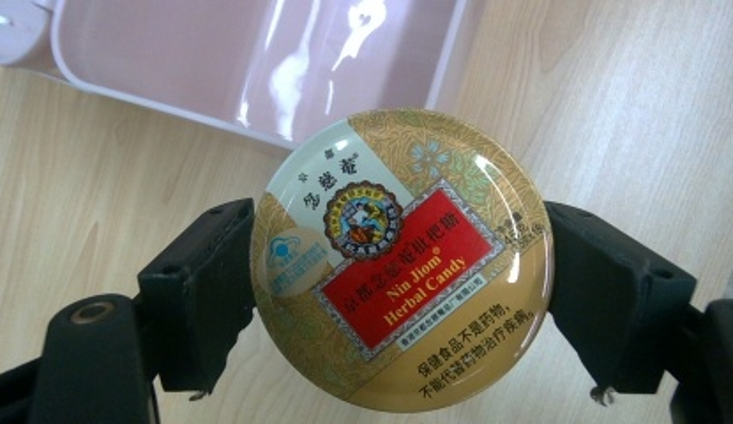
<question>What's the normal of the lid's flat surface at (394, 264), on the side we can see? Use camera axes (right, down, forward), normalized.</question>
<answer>(-0.07, 0.08, -0.99)</answer>
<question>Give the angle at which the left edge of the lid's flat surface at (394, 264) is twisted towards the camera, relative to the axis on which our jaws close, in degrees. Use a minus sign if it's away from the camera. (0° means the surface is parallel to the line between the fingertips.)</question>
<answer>-5</answer>
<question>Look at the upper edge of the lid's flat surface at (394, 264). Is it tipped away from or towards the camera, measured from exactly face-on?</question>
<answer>Towards.</answer>
